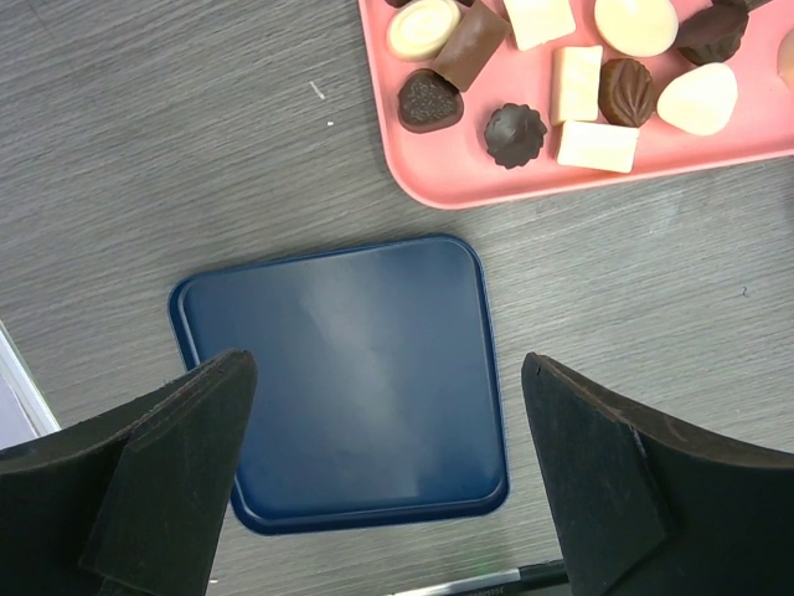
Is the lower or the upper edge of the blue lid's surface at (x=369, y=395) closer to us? upper
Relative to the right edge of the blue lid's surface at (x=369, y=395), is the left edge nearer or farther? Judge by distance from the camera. farther
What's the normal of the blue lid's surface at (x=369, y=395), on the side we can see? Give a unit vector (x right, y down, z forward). x=-0.07, y=0.29, z=-0.95
